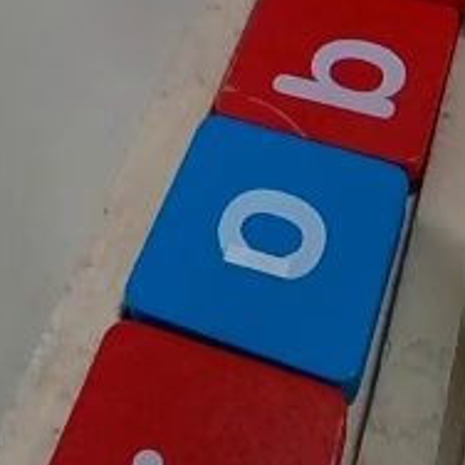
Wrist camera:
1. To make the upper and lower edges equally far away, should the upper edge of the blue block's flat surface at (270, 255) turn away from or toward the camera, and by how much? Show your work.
Normal (right, down, forward): [-0.08, -0.47, -0.88]
Result: Turn it toward the camera by 27 degrees
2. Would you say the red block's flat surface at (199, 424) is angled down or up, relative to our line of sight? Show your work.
Normal (right, down, forward): [-0.06, -0.50, -0.87]
Result: Up
